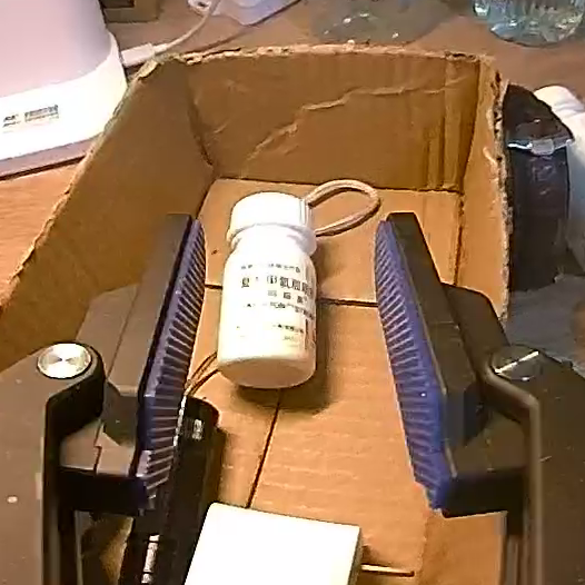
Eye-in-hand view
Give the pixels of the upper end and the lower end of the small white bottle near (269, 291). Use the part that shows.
(270, 192) and (268, 389)
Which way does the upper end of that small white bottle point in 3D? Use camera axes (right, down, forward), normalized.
x=-0.01, y=-0.90, z=0.44
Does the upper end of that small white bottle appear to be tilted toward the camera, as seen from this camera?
No.
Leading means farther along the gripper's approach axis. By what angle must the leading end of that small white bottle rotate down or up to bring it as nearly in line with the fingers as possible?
Turn it 29° down.
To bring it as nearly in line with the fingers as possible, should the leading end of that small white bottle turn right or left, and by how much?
0°.
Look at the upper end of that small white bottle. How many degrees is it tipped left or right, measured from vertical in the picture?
1° right.
